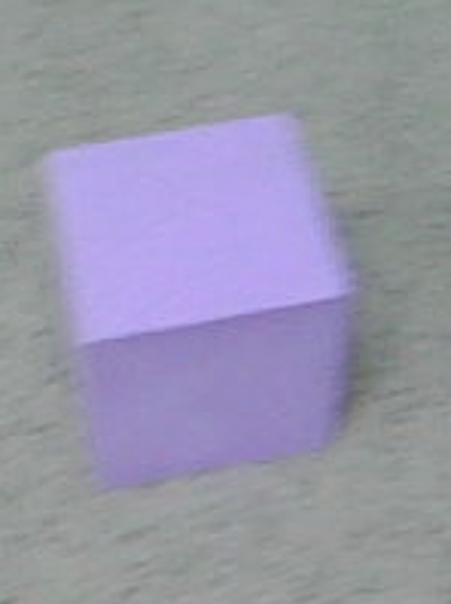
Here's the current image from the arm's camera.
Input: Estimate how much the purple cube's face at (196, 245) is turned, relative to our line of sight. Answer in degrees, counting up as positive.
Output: 42
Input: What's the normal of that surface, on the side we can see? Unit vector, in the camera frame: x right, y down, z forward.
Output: (-0.01, -0.64, -0.77)
